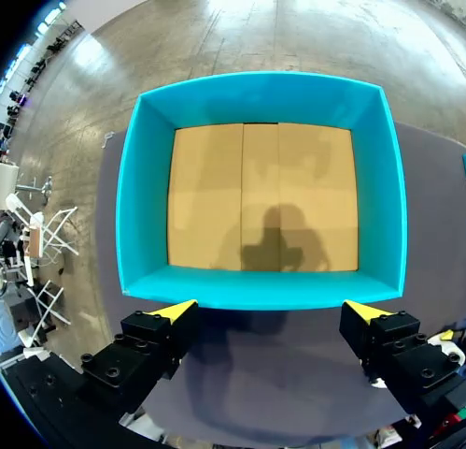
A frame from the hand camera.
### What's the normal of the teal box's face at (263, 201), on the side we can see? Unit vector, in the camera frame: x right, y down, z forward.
[-0.19, -0.02, -0.98]

